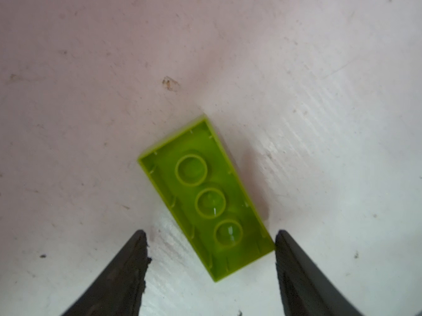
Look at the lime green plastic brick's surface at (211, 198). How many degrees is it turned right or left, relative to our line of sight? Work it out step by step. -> Normal (right, down, forward): (0.05, 0.30, -0.95)
Result: right by 3°
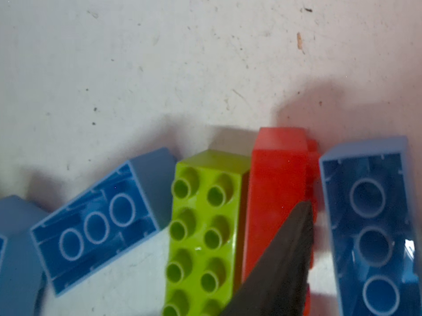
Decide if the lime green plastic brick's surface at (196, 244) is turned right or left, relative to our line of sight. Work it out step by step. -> Normal (right, down, forward): (-0.63, 0.22, -0.75)
Result: left
